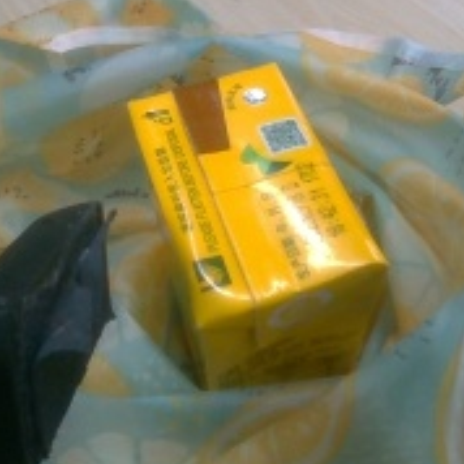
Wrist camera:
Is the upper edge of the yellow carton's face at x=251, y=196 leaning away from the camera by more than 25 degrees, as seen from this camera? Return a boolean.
true
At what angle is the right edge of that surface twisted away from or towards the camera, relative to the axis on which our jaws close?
3 degrees towards the camera
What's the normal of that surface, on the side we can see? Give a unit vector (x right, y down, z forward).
x=-0.05, y=-0.53, z=-0.85
